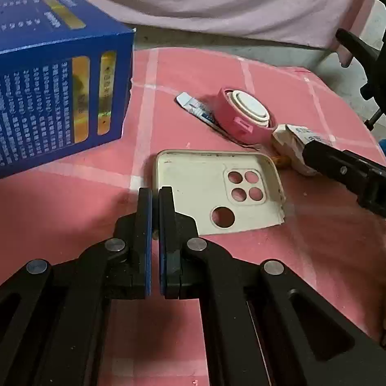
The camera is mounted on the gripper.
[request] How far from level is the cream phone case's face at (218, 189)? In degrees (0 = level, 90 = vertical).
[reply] 7°
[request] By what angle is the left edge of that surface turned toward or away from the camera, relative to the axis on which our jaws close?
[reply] 7° toward
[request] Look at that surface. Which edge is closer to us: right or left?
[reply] left
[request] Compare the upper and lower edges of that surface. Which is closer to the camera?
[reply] lower
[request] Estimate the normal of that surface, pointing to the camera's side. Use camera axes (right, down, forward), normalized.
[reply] (0.28, -0.40, -0.87)
